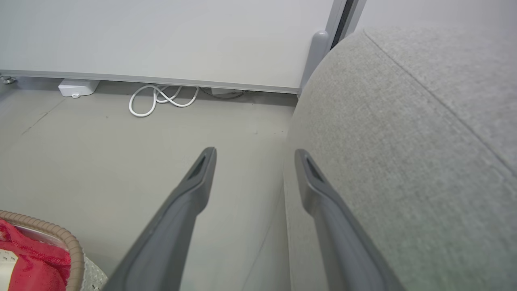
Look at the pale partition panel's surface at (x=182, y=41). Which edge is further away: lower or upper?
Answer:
Lower
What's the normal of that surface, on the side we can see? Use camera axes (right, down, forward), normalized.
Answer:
[0.00, 0.73, -0.68]
